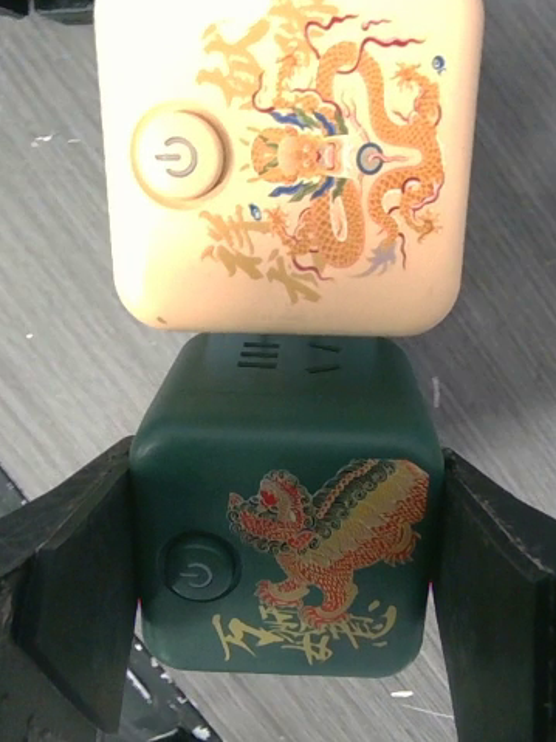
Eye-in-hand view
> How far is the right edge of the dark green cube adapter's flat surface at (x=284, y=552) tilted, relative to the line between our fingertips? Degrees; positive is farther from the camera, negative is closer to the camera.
-3
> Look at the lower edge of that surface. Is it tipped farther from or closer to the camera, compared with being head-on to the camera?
farther from the camera
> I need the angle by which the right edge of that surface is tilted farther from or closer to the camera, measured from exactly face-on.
4° closer to the camera
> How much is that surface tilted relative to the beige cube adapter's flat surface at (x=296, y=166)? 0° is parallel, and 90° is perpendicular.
1°
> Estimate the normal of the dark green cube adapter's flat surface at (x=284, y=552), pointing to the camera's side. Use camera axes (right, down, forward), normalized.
x=-0.07, y=0.34, z=-0.94
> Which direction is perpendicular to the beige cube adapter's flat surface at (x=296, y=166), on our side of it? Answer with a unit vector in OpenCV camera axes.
x=-0.05, y=0.33, z=-0.94
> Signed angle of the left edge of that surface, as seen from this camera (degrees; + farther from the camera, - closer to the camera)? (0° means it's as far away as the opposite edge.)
2
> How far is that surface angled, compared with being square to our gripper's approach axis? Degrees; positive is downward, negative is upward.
-30
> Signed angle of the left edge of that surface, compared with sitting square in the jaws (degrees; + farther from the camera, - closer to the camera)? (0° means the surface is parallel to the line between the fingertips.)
1
